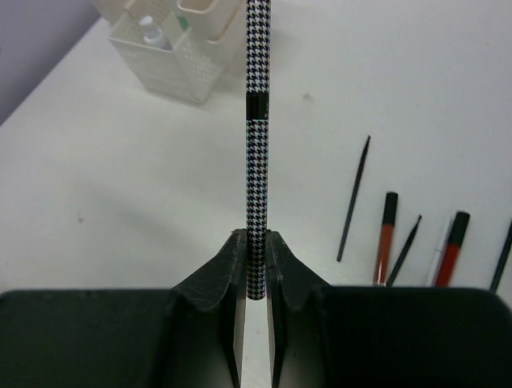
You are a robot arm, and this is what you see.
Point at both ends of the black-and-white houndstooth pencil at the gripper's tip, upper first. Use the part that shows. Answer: 259,0 and 256,299
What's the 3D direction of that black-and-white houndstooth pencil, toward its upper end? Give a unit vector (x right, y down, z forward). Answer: (0.01, -0.97, -0.22)
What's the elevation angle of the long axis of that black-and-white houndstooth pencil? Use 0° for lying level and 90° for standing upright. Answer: 36 degrees
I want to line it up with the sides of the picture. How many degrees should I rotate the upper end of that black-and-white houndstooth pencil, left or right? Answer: turn it 1 degree left
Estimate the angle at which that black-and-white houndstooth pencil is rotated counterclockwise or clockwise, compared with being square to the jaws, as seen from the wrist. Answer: 1 degree clockwise
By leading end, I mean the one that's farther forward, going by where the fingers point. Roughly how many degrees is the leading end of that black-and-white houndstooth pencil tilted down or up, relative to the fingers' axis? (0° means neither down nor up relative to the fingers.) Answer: 54 degrees up
